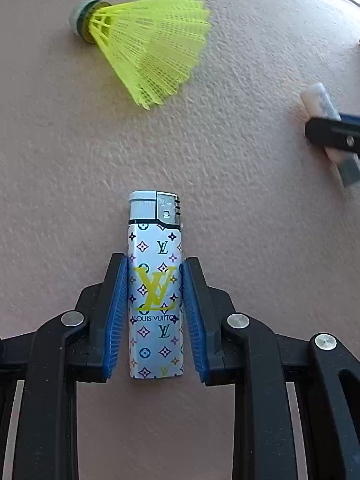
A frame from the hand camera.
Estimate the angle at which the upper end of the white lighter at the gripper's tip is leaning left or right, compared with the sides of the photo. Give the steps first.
Ends: upper column 154, row 190; lower column 156, row 378
Result: left by 1°
